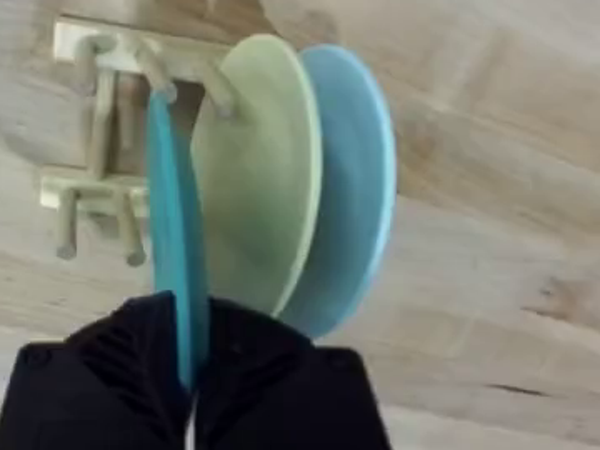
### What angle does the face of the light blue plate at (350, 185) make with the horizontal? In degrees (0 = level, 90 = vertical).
78°

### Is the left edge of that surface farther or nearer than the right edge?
Farther

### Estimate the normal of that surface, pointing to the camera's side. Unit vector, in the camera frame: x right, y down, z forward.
x=-0.82, y=-0.07, z=-0.57

